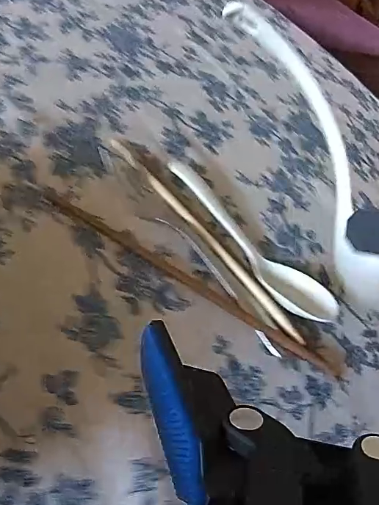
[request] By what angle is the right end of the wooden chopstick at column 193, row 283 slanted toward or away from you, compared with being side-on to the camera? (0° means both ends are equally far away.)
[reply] Toward by 2°
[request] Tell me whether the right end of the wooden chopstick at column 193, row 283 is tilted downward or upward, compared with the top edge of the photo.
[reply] Down
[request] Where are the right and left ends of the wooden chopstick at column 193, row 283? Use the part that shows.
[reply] column 340, row 376 and column 42, row 190
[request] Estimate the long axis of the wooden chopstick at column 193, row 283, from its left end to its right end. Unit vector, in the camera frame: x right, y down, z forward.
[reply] [0.85, 0.52, -0.07]
